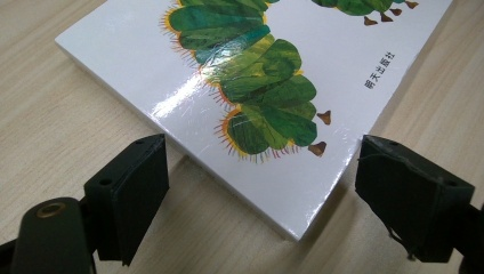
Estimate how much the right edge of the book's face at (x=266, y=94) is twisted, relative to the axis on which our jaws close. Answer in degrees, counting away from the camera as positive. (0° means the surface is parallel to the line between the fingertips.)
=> 4
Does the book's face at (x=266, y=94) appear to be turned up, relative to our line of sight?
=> yes
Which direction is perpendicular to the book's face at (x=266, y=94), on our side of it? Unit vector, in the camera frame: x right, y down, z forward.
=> [0.06, -0.34, -0.94]
